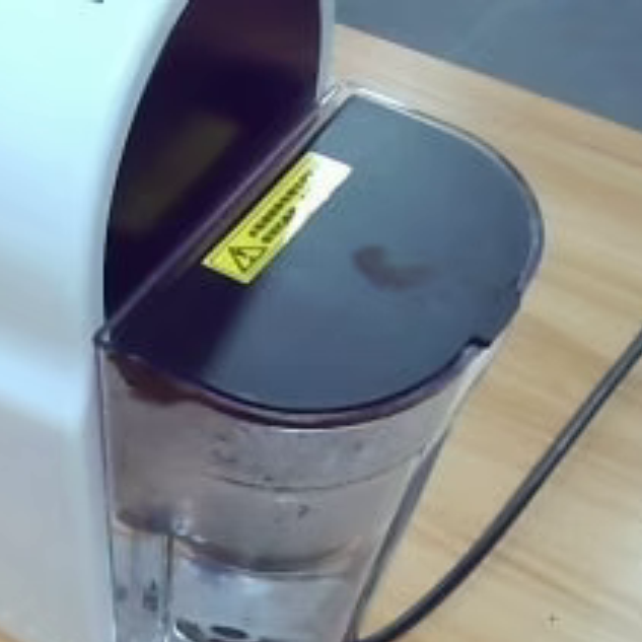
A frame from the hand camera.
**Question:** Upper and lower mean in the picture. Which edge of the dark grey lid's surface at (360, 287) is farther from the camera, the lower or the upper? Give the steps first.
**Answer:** Normal (right, down, forward): (0.12, -0.74, -0.66)
Result: the upper edge

